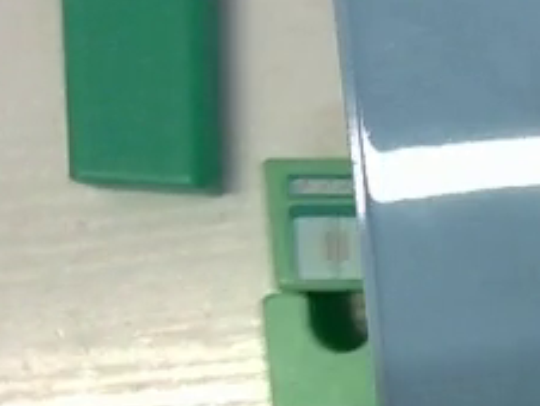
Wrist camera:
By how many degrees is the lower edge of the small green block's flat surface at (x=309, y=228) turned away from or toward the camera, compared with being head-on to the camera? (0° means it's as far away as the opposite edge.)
Toward by 4°
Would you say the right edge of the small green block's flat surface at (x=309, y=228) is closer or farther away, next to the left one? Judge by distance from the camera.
Closer
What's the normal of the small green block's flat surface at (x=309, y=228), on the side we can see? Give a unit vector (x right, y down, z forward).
[-0.22, -0.09, -0.97]
